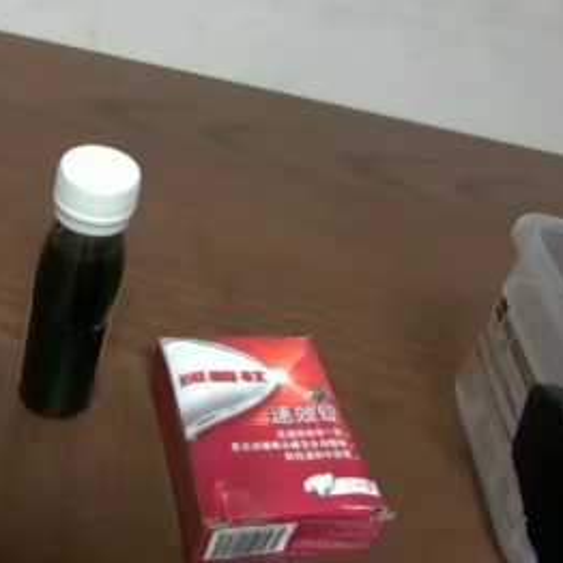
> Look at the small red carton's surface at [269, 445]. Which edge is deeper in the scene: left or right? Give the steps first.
Normal (right, down, forward): (0.25, -0.72, -0.65)
Result: right
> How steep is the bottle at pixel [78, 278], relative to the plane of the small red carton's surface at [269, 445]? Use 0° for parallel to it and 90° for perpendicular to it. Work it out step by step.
Ends: lower [48, 416]; upper [106, 147]
Axis, upper to lower (right, down, forward): (-0.32, 0.75, 0.58)
Other normal: (0.25, -0.72, -0.65)
Result: 84°
